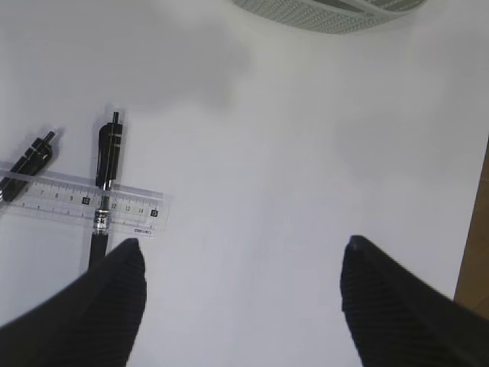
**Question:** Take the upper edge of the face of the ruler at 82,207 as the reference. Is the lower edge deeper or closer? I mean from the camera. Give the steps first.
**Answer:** Normal (right, down, forward): x=0.14, y=0.32, z=-0.94
Result: Deeper

